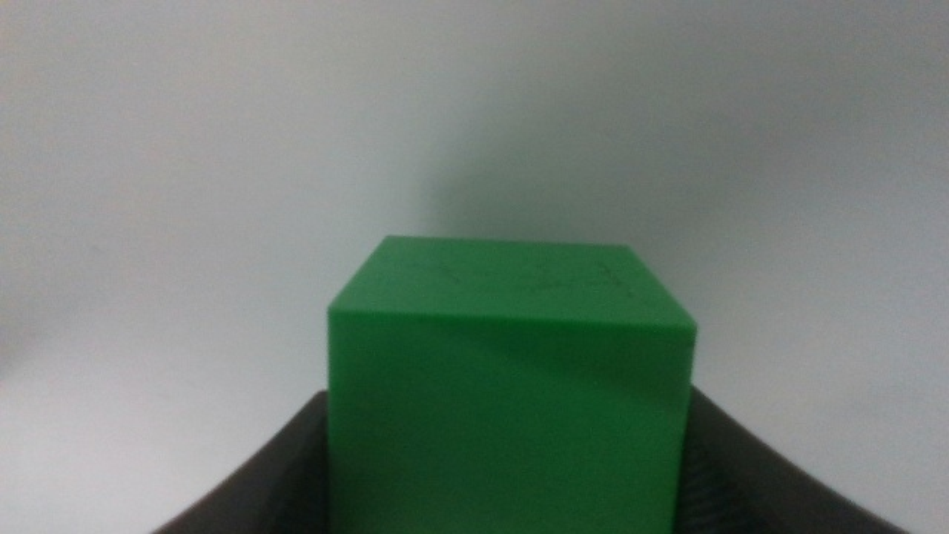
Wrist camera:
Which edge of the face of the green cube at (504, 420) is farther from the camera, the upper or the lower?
lower
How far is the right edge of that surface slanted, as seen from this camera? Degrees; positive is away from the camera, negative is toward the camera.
4
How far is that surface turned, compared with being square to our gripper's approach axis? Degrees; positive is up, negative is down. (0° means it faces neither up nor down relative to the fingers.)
12
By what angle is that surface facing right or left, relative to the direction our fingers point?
right by 1 deg
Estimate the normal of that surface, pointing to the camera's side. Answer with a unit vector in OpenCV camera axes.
x=0.02, y=0.16, z=-0.99
